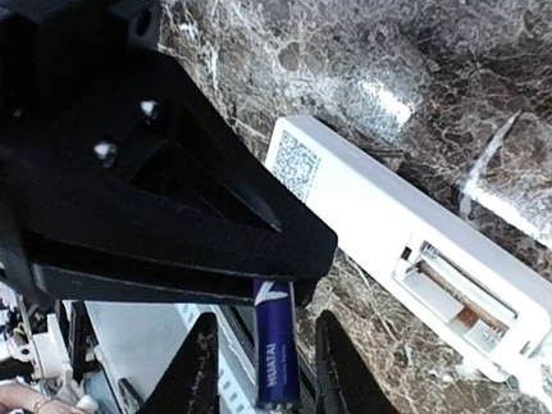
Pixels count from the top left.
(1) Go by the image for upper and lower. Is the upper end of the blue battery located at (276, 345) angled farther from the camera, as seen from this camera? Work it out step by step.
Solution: Ends: upper (273, 280); lower (280, 410)
Axis, lower to upper (right, down, forward): [-0.05, -0.74, 0.67]
Result: Yes
